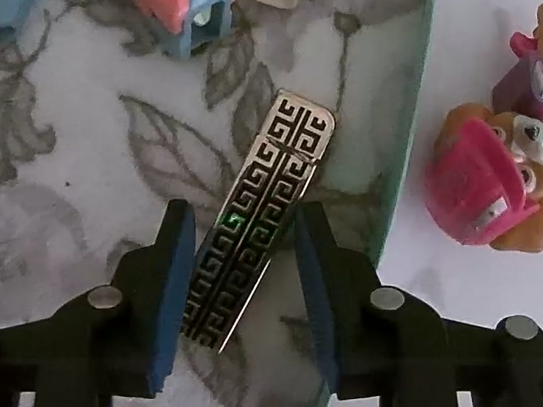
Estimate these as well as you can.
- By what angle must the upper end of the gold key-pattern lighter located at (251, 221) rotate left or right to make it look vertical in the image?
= Turn it 26 degrees left.
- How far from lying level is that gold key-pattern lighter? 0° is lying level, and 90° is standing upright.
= 2 degrees.
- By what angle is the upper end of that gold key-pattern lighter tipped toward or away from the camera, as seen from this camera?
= 7 degrees toward the camera.
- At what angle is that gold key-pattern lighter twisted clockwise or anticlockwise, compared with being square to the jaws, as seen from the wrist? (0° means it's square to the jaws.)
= 27 degrees clockwise.
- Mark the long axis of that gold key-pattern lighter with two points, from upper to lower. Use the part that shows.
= (308, 99) and (192, 341)
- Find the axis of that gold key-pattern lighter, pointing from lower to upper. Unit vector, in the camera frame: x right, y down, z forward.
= (0.42, -0.91, -0.05)
